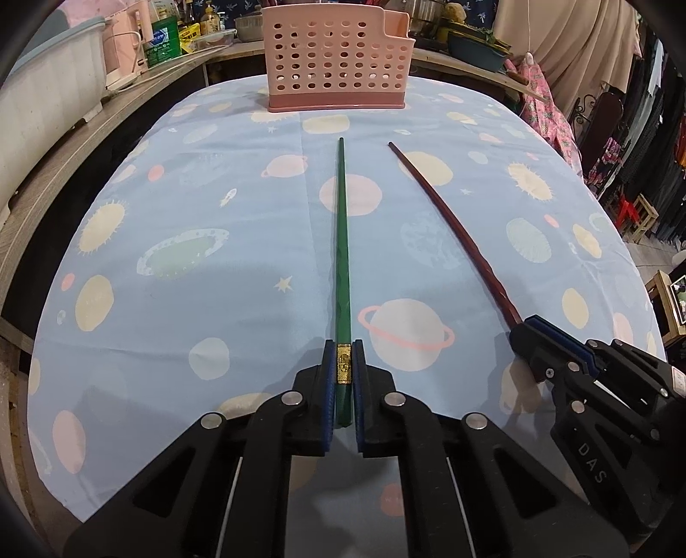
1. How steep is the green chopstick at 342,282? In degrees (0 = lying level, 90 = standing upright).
2 degrees
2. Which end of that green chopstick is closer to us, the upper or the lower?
Lower
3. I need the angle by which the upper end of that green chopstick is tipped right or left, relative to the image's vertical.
Left by 1 degree
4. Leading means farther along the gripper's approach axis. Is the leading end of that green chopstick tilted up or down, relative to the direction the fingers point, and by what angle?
Up by 41 degrees
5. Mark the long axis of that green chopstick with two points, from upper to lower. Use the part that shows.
340,137 and 345,427
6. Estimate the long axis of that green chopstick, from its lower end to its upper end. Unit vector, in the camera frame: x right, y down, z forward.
(-0.01, -0.83, 0.55)
